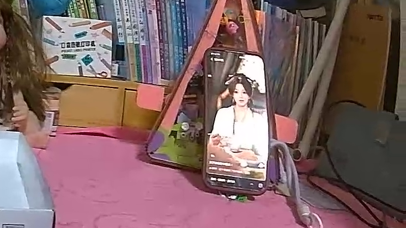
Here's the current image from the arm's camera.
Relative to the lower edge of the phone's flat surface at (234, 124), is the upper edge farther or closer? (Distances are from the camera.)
Farther.
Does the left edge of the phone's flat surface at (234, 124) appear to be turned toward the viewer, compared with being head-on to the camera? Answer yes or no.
Yes.
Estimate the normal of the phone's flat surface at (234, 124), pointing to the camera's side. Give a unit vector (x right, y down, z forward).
[0.13, -0.33, -0.93]
